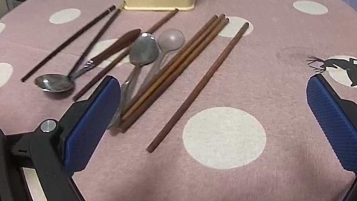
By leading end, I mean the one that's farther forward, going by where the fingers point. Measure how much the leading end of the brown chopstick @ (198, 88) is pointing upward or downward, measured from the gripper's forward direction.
upward by 10°
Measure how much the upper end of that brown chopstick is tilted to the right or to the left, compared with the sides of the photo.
to the right by 38°
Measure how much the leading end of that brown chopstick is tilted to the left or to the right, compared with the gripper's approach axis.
to the right by 26°
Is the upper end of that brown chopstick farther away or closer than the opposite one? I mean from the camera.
farther away
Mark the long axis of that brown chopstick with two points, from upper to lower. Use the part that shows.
(247, 22) and (147, 151)
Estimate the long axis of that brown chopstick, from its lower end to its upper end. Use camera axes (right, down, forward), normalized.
x=0.53, y=-0.64, z=0.55
